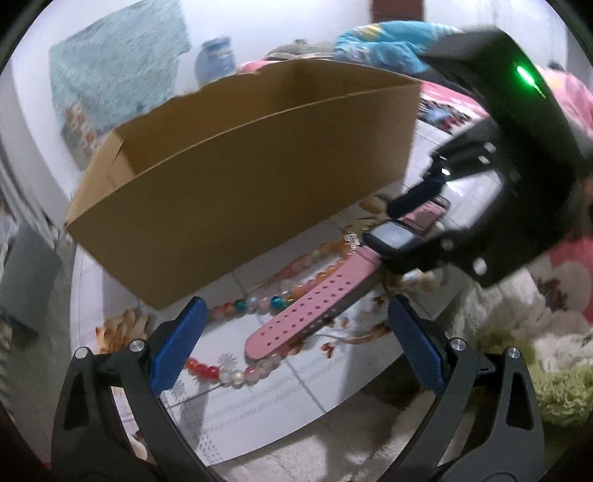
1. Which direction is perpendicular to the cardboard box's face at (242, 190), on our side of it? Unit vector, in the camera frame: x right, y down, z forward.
x=0.51, y=0.62, z=-0.59
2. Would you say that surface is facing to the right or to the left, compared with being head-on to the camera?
right
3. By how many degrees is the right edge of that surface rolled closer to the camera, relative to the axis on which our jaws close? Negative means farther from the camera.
-30
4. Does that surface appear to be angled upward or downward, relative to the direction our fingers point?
down
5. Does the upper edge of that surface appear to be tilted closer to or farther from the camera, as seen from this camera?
closer
